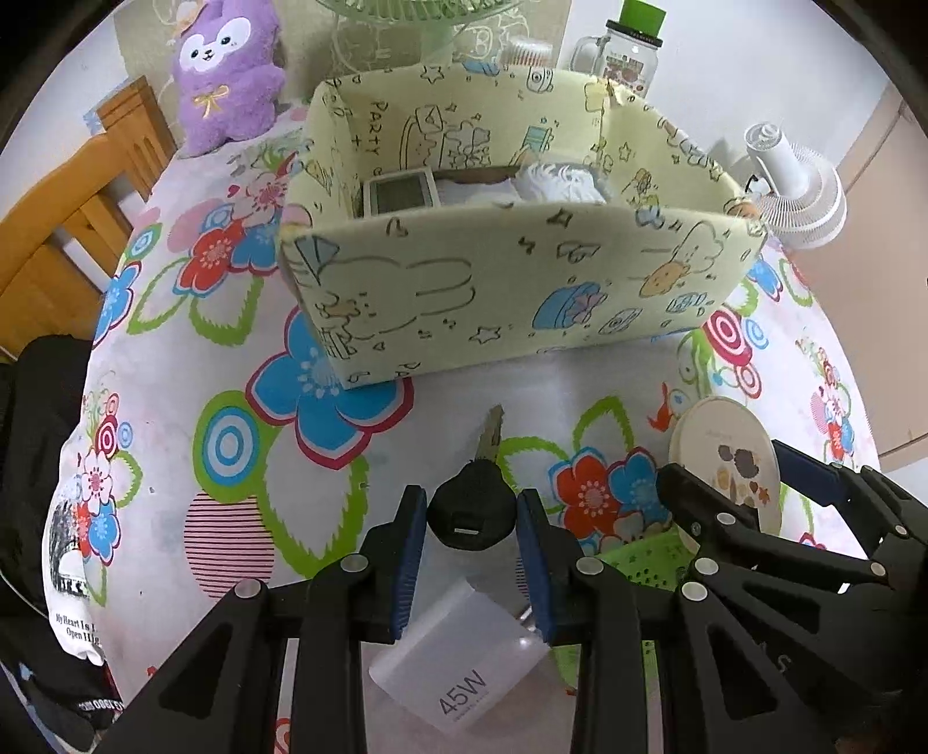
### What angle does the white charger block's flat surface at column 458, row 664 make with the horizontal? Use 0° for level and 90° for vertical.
2°.

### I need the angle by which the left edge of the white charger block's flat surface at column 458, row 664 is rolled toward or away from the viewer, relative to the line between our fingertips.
Toward by 4°.

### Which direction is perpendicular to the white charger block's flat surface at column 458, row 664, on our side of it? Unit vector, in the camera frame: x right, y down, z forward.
[0.07, -0.44, -0.90]

